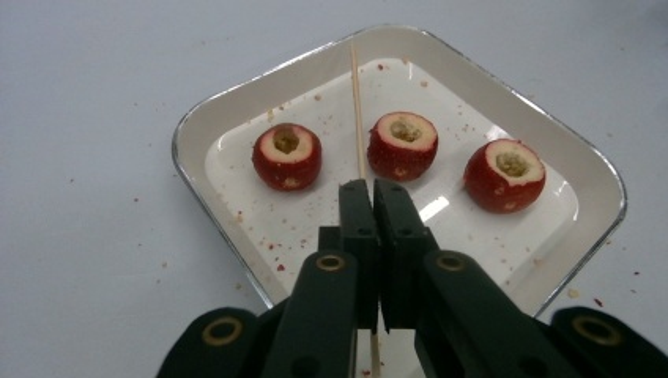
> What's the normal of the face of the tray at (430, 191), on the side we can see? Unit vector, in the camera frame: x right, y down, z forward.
(0.05, -0.54, -0.84)
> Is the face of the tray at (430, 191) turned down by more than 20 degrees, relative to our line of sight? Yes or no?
No
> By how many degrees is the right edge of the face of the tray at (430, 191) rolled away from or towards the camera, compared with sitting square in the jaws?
Away by 3 degrees
